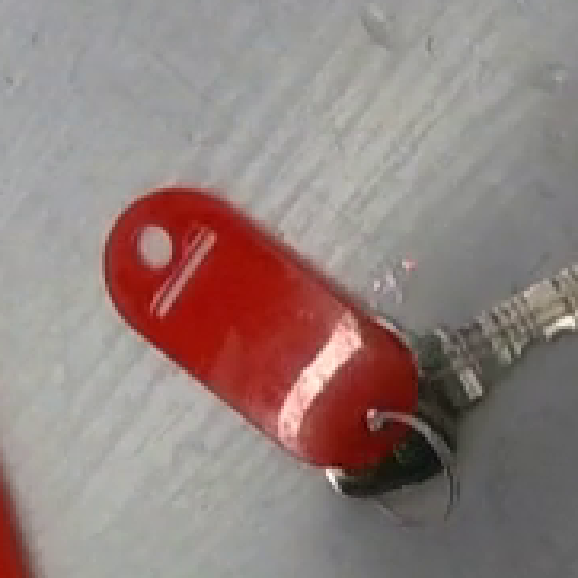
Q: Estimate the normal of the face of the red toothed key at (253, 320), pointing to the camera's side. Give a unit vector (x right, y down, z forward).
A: (-0.29, 0.06, -0.95)
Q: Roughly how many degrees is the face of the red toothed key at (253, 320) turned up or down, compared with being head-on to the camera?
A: 5° down
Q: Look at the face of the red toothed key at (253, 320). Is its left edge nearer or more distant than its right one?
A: More distant
